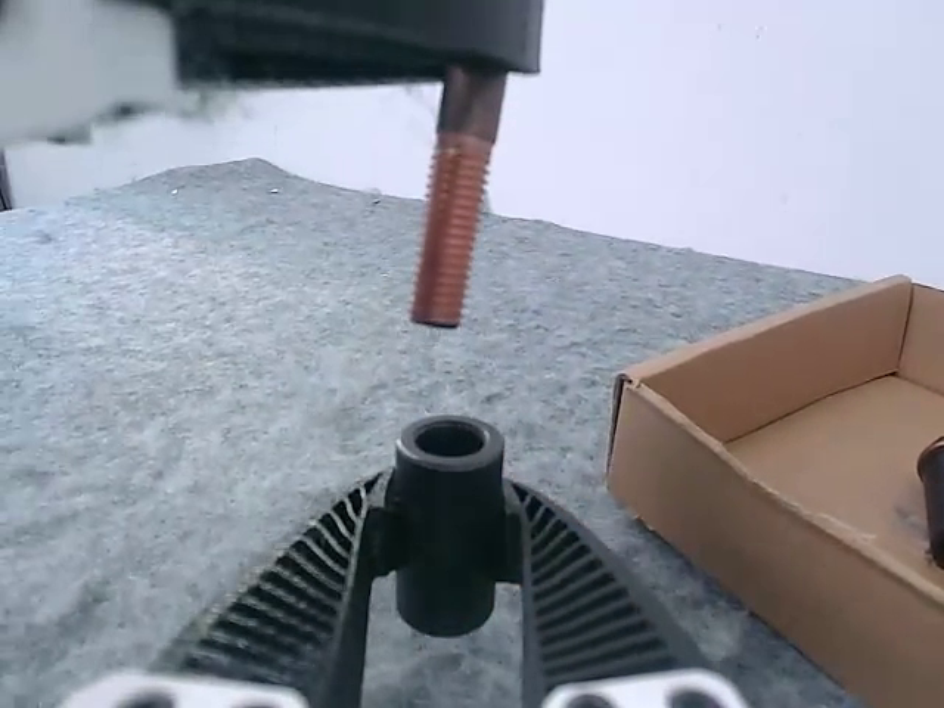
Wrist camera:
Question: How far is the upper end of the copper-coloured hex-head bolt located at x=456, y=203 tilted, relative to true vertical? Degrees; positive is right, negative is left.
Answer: 13

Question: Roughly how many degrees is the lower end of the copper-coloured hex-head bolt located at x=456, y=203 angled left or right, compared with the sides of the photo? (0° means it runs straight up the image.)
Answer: left by 10 deg

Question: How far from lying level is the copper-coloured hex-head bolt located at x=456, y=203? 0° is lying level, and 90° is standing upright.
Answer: 68 deg

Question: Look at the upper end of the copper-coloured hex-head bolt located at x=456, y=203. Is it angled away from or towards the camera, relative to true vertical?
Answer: away

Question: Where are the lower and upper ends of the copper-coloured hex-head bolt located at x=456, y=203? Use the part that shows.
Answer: x=434, y=326 and x=479, y=69

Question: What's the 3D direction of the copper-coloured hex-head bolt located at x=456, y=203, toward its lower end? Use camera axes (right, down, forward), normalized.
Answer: x=-0.18, y=0.98, z=0.13

